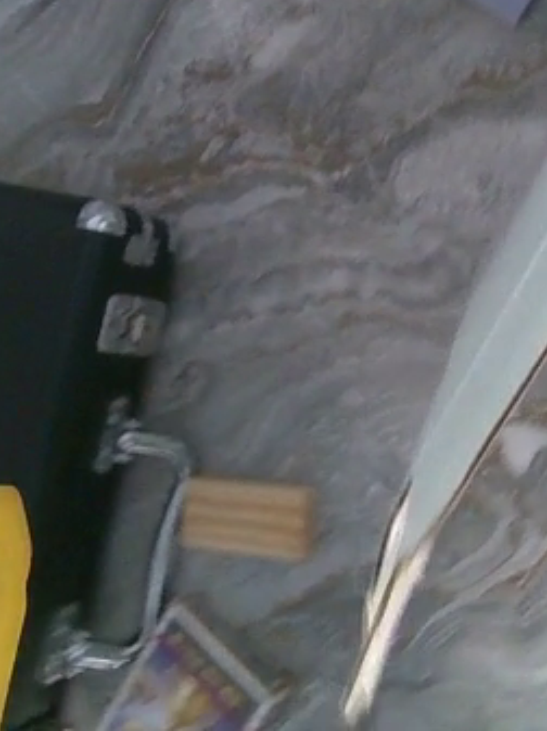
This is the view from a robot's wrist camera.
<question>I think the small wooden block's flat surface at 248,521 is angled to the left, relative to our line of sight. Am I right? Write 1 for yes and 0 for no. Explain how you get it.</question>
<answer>Normal (right, down, forward): [-0.46, -0.05, -0.89]
Result: 1</answer>
